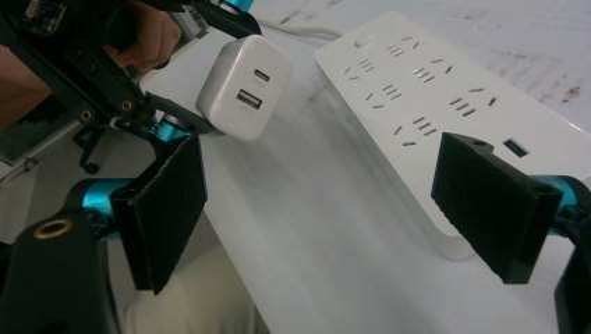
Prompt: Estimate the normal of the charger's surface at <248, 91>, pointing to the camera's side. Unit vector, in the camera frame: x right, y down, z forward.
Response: (0.31, 0.23, -0.92)

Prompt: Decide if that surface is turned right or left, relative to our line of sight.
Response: right

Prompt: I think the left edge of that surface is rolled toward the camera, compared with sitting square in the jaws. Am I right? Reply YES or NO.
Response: YES

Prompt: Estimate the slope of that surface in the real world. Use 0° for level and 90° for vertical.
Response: 66°

